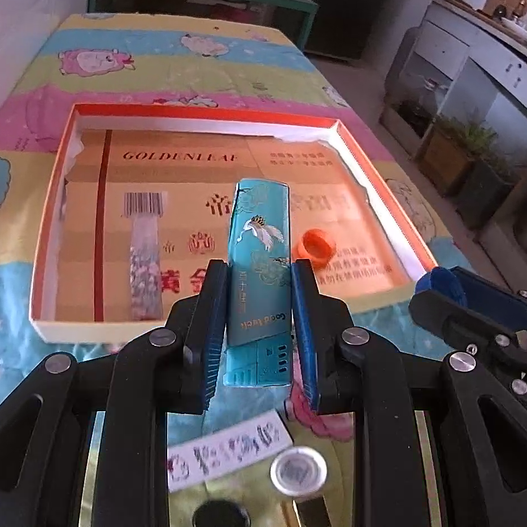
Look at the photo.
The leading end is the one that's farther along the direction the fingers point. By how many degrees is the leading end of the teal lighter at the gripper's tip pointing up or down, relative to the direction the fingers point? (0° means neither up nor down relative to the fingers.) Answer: up by 40°
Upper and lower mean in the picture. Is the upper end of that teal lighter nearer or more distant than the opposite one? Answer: more distant
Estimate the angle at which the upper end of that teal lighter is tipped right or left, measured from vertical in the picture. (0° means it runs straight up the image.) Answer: left by 1°
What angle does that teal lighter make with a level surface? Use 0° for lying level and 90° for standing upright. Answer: 15°
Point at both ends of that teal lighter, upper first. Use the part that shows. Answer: x=257, y=178 and x=261, y=386
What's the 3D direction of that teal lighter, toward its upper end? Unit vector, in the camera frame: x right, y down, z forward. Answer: (-0.02, -0.93, 0.36)
